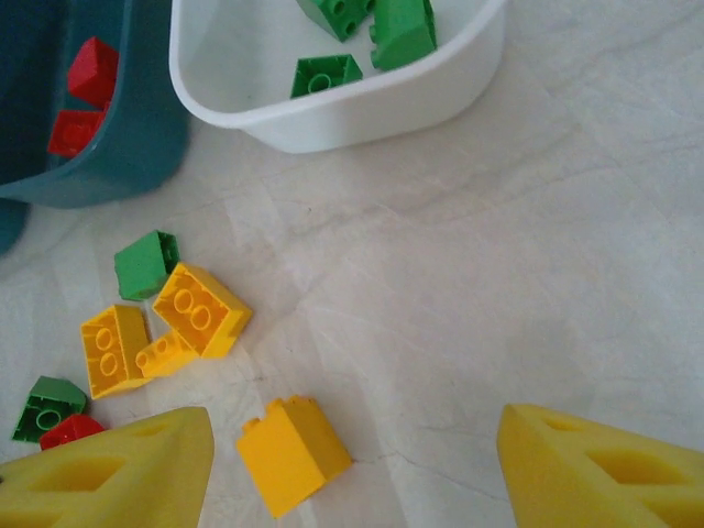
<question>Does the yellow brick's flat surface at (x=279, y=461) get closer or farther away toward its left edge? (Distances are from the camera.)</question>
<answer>Farther away.</answer>
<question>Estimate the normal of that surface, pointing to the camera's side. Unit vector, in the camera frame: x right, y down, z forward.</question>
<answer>x=-0.37, y=-0.19, z=-0.91</answer>
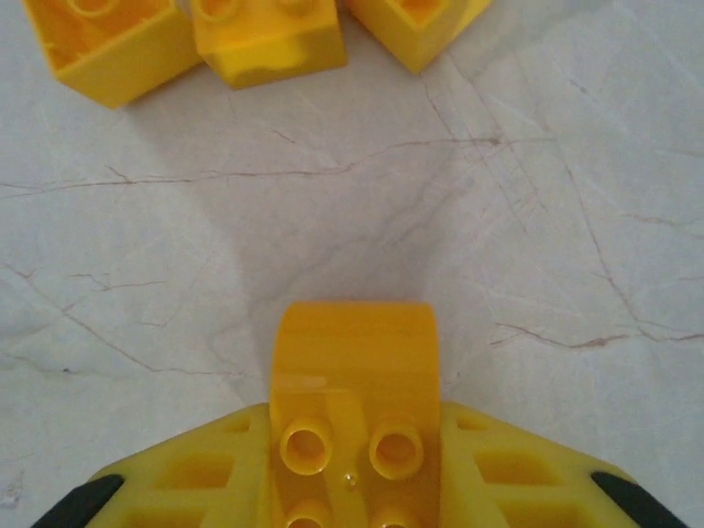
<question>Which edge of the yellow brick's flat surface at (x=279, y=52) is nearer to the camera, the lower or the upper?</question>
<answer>The upper edge.</answer>
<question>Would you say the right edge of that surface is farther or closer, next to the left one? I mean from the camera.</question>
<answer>Farther.</answer>
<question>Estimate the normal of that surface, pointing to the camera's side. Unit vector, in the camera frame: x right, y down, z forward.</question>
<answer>x=0.19, y=0.98, z=-0.04</answer>
